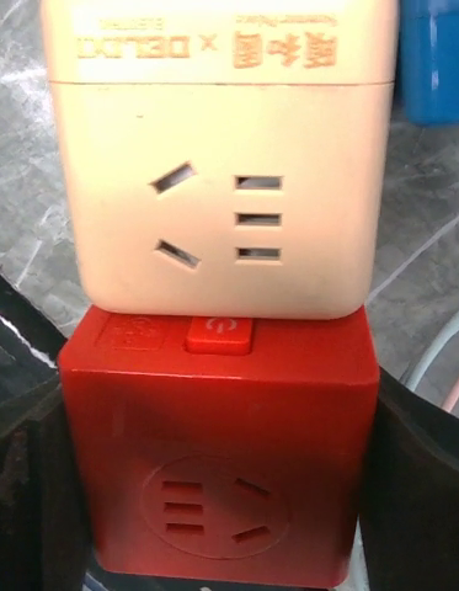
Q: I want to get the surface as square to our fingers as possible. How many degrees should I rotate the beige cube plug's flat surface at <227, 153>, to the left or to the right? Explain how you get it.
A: Normal (right, down, forward): (-0.09, 0.46, -0.88)
Fingers: (0.03, -0.77, 0.64)
Result: turn it to the right by 3 degrees
